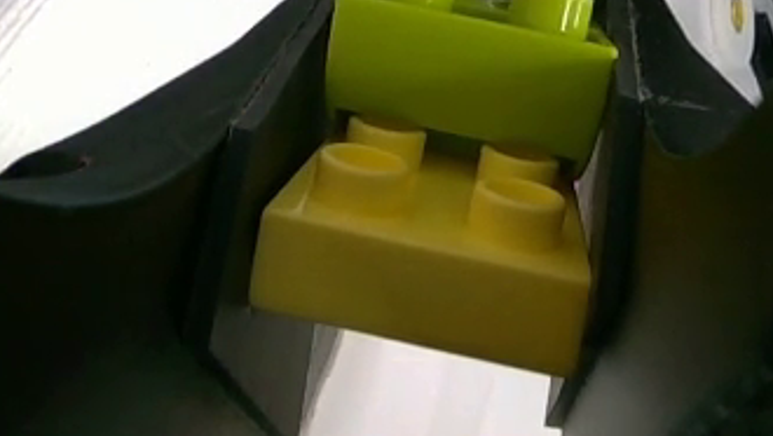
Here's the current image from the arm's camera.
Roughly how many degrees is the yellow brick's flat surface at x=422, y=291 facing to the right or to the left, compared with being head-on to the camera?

left by 10°

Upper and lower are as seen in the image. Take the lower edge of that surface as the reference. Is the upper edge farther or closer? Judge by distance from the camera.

closer

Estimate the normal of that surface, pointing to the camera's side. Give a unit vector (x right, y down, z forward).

[-0.19, 0.37, -0.91]

